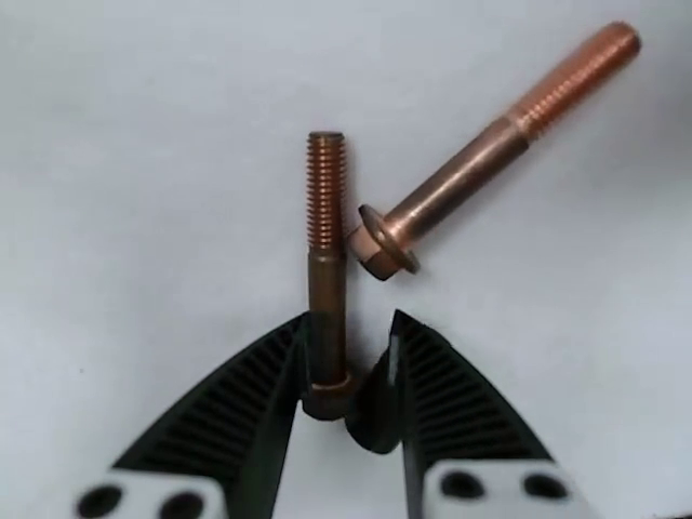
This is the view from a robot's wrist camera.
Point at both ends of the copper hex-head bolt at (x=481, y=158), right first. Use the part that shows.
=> (x=633, y=28) and (x=360, y=262)
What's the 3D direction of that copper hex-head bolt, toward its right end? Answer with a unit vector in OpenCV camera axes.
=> (0.74, -0.64, -0.18)
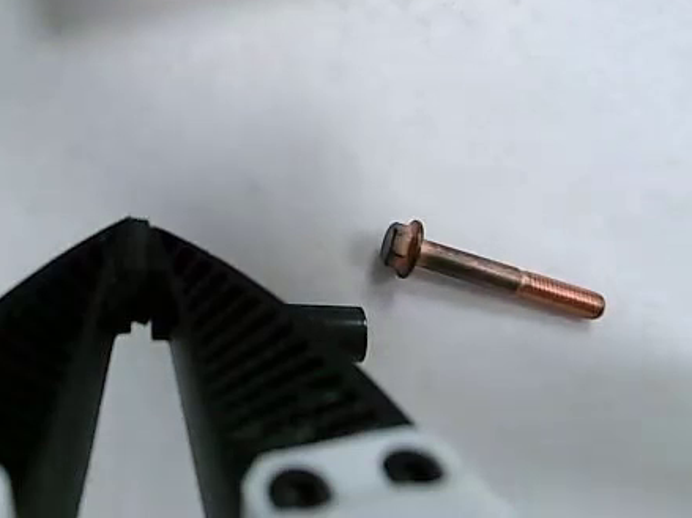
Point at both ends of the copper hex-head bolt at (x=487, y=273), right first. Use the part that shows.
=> (x=604, y=308) and (x=382, y=241)
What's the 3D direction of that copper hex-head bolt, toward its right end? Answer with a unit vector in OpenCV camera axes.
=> (0.94, 0.27, 0.22)
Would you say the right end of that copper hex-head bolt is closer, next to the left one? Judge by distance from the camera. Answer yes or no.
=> no
